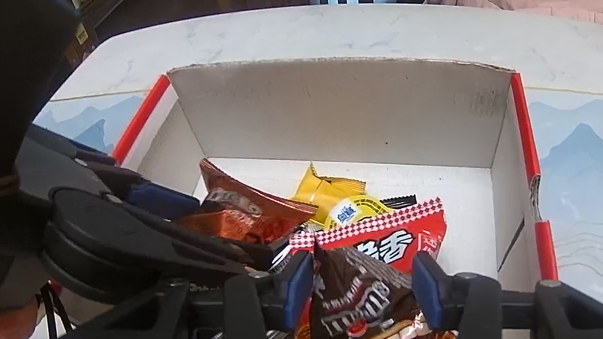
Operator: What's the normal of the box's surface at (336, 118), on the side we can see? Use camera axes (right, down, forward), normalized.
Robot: [-0.22, 0.74, -0.64]
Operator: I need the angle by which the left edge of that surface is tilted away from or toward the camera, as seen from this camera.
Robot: 12 degrees away from the camera.
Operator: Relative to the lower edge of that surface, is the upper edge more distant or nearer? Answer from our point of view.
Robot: Nearer.
